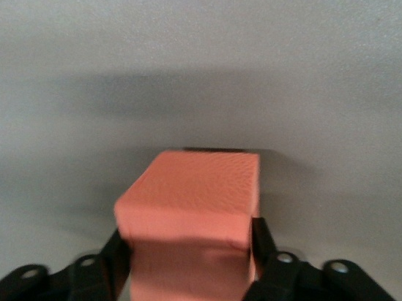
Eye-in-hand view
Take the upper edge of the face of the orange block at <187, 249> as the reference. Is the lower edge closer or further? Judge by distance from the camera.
further
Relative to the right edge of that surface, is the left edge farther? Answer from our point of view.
yes
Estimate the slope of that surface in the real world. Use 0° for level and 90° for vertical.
5°
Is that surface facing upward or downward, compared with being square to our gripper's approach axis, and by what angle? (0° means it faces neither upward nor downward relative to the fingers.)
8° down
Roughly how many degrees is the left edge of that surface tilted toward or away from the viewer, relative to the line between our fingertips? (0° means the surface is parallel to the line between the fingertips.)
9° away
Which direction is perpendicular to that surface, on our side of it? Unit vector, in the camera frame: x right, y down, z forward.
x=-0.19, y=0.33, z=-0.92
